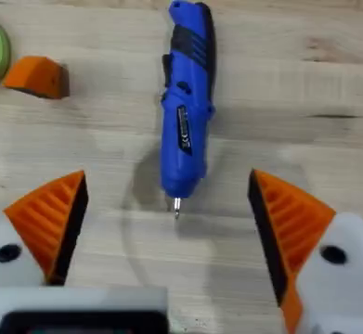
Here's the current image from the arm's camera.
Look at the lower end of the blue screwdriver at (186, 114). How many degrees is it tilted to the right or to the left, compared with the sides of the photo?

5 degrees left.

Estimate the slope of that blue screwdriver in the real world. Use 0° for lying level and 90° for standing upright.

3 degrees.

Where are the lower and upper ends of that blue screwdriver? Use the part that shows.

(177, 218) and (196, 1)

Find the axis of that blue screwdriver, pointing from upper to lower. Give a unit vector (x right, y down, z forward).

x=-0.08, y=1.00, z=0.03

